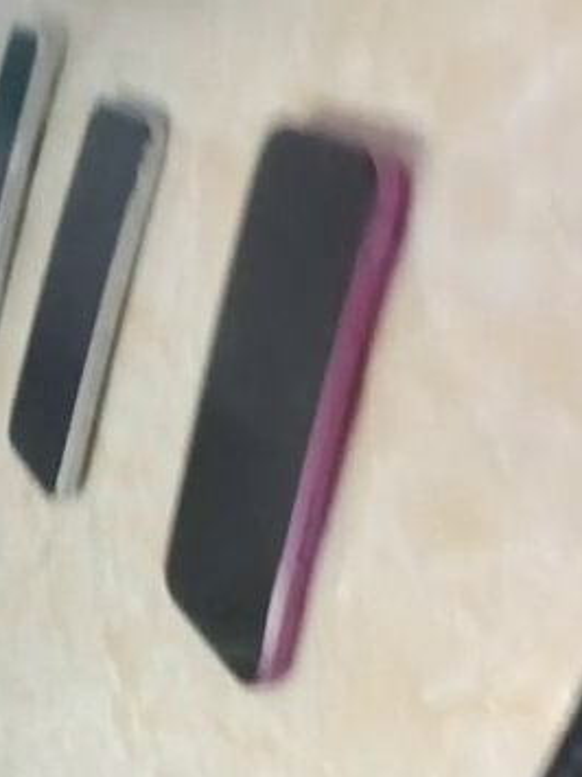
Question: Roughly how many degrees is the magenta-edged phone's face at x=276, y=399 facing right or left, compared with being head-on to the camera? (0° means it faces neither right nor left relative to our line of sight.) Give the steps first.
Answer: Normal (right, down, forward): (-0.87, -0.07, -0.50)
Result: Left by 61 deg.

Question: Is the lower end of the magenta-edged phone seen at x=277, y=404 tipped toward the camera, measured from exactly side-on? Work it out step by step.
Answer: Ends: lower x=216, y=677; upper x=347, y=138
Axis, upper to lower (right, down, forward): (-0.23, 0.94, 0.26)
Result: No.

